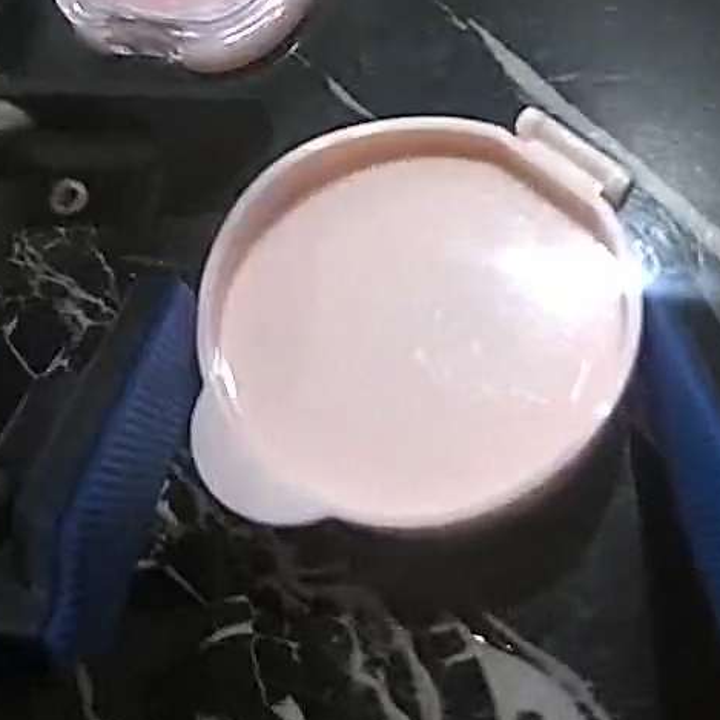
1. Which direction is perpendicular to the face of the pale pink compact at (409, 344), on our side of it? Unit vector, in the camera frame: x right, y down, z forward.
x=-0.14, y=-0.34, z=-0.93
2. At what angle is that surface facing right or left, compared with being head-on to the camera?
left by 6°
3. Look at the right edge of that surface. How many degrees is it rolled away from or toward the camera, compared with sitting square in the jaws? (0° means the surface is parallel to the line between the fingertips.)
toward the camera by 6°
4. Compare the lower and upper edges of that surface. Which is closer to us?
the lower edge
